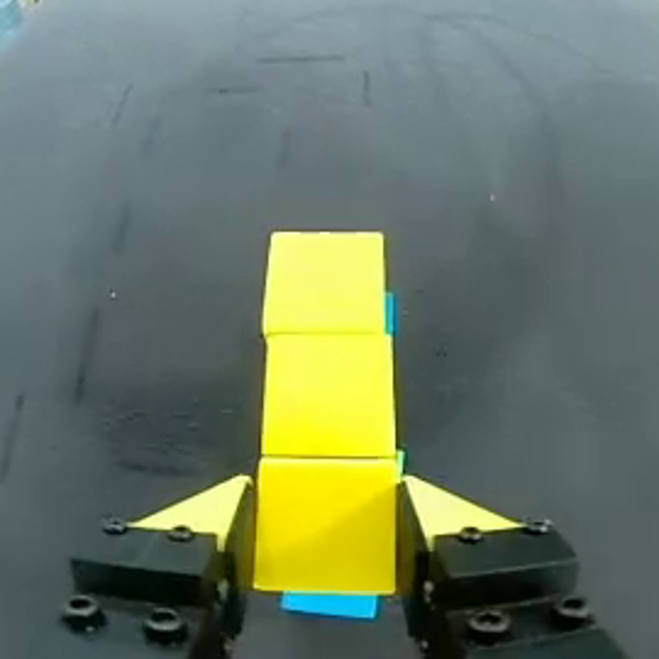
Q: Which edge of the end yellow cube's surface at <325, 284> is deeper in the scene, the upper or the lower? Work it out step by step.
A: Normal (right, down, forward): [-0.04, -0.51, -0.86]
Result: The upper edge
